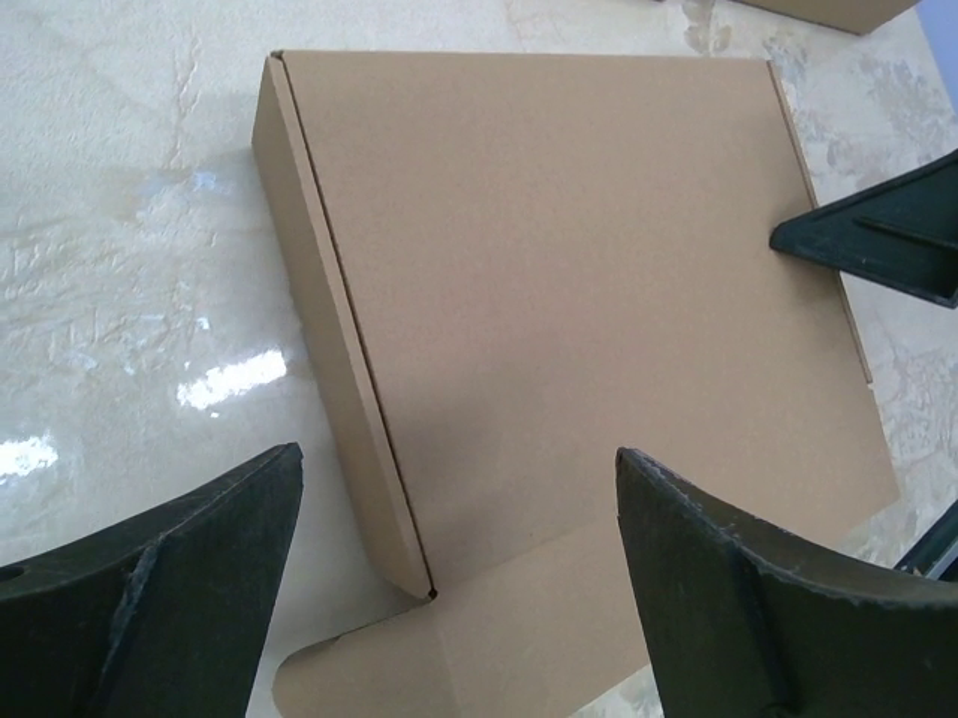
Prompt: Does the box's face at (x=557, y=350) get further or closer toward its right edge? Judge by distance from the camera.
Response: Further

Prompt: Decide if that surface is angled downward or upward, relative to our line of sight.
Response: Upward

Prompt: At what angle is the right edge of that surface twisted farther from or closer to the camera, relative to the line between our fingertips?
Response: 25° farther from the camera

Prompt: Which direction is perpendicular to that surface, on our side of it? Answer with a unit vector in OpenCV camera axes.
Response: x=0.42, y=-0.15, z=-0.90

